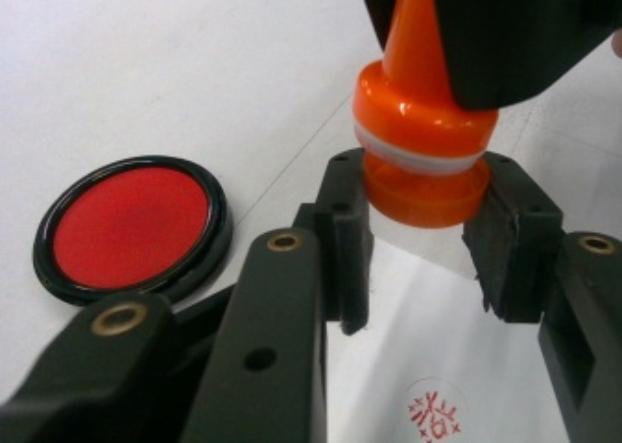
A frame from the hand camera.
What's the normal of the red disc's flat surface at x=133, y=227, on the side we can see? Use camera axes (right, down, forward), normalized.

x=-0.11, y=-0.55, z=-0.83

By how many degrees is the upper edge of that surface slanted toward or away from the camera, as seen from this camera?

36° away

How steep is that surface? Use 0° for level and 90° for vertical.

0°

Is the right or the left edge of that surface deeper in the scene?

left

